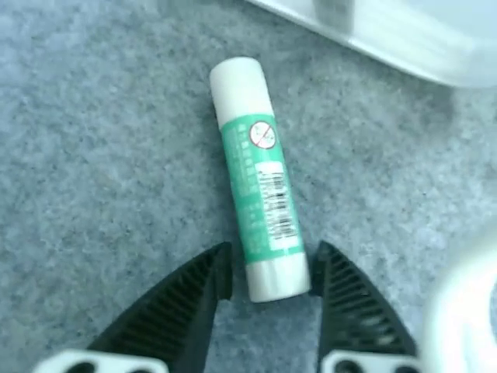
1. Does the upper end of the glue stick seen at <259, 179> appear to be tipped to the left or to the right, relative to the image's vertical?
left
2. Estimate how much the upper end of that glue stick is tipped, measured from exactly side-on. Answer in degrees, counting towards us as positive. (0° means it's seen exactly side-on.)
-13
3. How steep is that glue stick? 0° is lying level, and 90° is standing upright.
2°
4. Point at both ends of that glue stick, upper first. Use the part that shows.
<234, 57> and <284, 298>
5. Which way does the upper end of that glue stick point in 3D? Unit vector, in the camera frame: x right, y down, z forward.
(-0.19, -0.96, 0.18)
